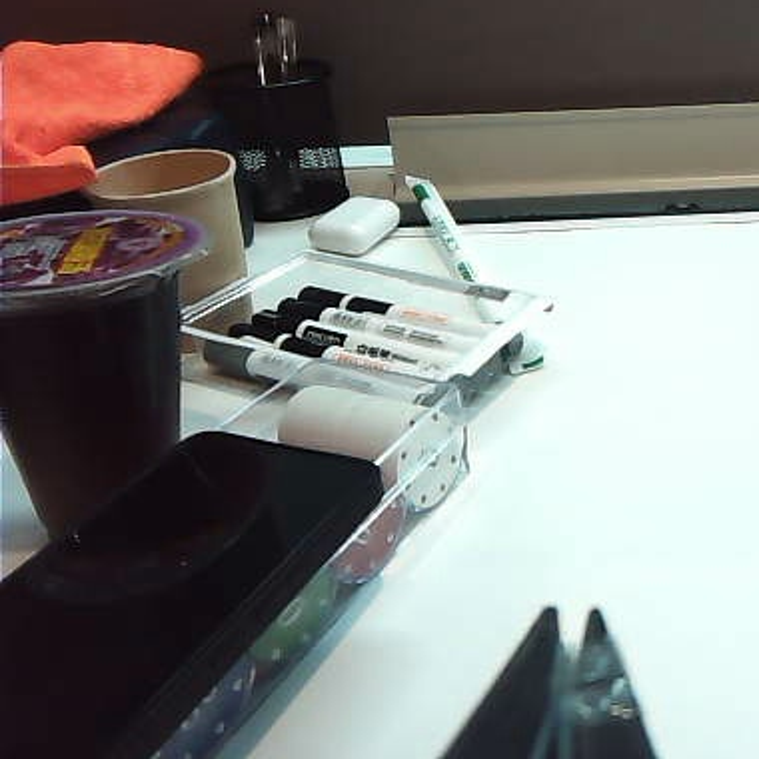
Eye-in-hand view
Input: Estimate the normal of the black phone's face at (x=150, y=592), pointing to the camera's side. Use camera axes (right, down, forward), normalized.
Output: (-0.14, -0.84, -0.51)
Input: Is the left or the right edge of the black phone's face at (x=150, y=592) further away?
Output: left
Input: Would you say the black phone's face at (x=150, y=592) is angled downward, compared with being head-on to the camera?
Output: nope
